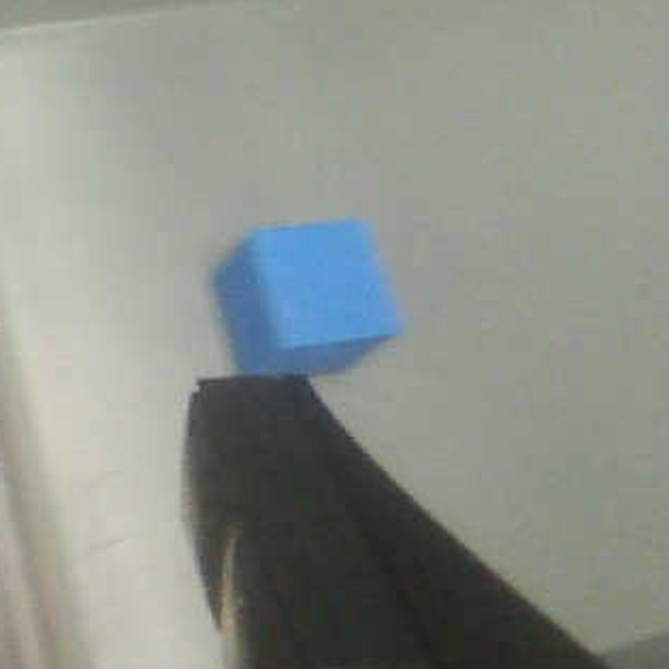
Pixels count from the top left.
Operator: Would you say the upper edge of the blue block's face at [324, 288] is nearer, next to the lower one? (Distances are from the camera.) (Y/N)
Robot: N
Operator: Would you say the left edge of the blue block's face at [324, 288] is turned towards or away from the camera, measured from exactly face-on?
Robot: Towards.
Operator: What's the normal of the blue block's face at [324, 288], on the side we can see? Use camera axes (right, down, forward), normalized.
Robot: x=0.37, y=-0.32, z=-0.87
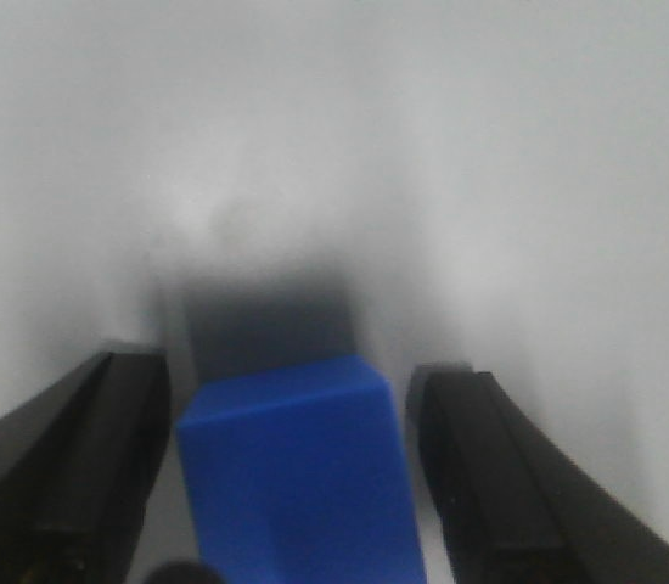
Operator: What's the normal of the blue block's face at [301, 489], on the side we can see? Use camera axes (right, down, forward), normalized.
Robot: x=0.11, y=0.00, z=-0.99
